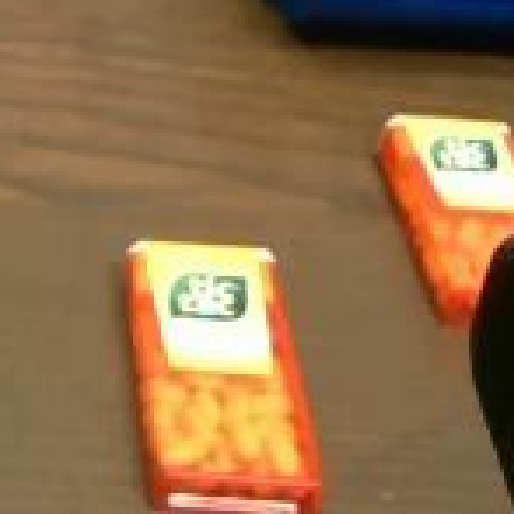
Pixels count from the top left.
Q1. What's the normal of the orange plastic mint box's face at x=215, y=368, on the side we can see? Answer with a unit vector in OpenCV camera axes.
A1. x=0.20, y=-0.63, z=-0.75

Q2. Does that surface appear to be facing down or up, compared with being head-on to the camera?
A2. Up.

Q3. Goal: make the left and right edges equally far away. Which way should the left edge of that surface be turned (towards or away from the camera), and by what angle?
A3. Turn it 13 degrees away from the camera.

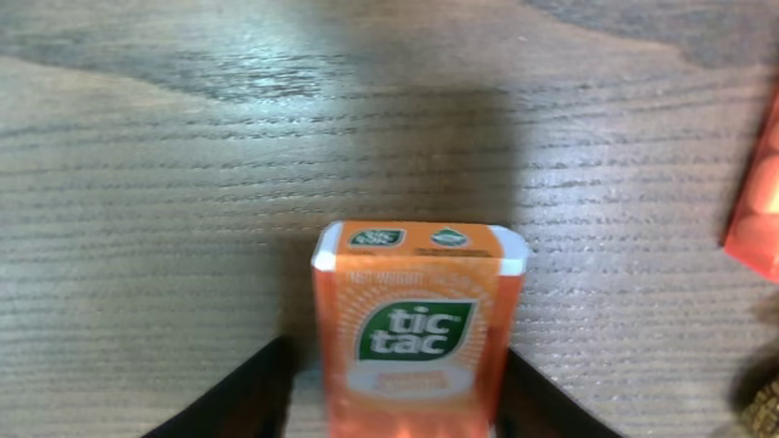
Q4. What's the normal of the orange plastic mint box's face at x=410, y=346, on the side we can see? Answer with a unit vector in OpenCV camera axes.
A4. x=0.00, y=0.38, z=-0.92

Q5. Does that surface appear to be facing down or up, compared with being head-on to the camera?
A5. Down.

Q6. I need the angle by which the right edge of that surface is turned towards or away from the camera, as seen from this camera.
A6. 4 degrees away from the camera.

